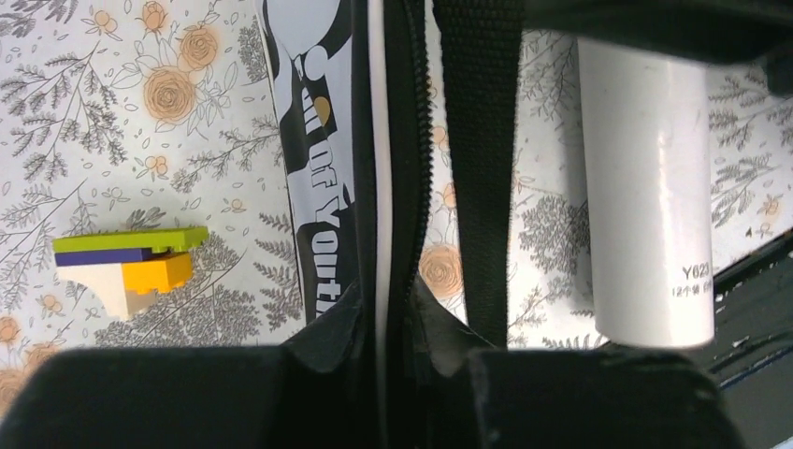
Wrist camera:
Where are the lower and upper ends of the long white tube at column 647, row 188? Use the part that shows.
column 659, row 348 and column 634, row 23
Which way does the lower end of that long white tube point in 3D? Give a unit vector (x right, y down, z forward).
[0.14, 0.99, 0.09]
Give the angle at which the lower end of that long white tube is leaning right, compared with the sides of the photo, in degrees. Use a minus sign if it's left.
4
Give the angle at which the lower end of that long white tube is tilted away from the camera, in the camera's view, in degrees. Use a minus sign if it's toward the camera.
5
